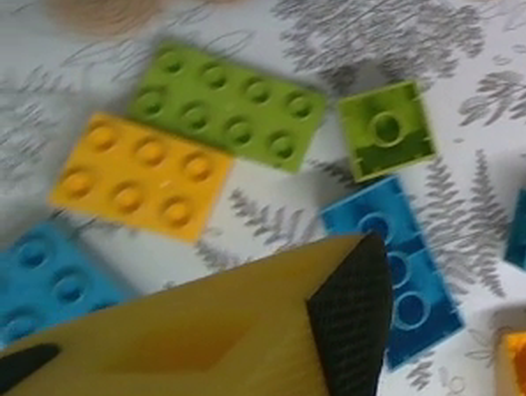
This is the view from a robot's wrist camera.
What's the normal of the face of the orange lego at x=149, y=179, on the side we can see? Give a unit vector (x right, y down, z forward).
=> x=-0.05, y=0.04, z=-1.00
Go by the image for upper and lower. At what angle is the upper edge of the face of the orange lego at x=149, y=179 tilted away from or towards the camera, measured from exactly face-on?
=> 0 degrees
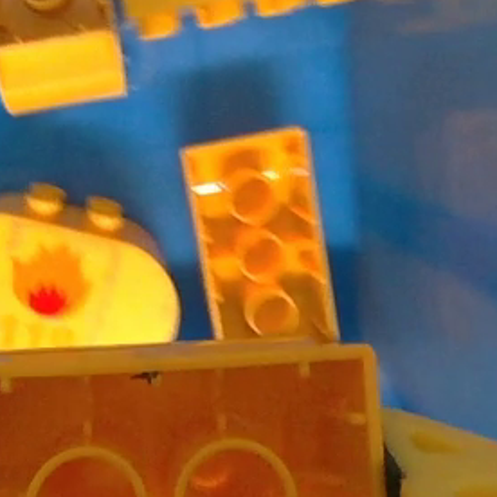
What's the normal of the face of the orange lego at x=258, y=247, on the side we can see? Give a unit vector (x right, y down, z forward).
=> x=0.08, y=0.24, z=-0.97
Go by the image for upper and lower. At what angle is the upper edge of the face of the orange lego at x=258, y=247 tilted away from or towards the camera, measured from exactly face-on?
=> 14 degrees towards
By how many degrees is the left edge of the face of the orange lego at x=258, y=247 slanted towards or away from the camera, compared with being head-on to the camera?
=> 6 degrees towards
